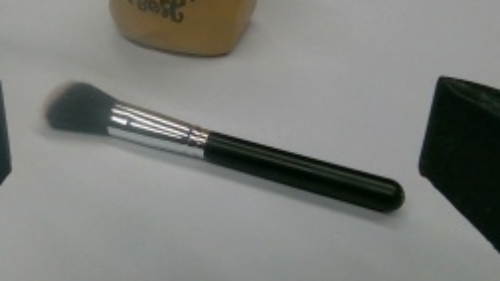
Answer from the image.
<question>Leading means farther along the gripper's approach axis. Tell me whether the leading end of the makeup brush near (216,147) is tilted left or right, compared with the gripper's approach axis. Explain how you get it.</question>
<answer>Ends: left (48,99); right (403,201)
Axis, right to left (right, down, forward): [-0.96, -0.25, 0.15]
Fingers: [-0.16, -0.45, 0.88]
Result: left</answer>
